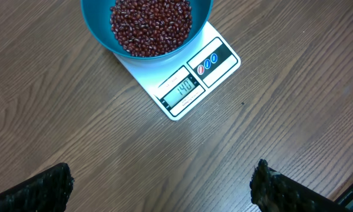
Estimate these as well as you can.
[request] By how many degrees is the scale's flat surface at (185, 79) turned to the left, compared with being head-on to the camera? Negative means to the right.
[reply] -7
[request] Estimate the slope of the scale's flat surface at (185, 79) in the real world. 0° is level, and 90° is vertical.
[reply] 6 deg
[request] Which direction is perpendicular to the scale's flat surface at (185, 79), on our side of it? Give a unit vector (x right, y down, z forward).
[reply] (0.07, 0.00, -1.00)
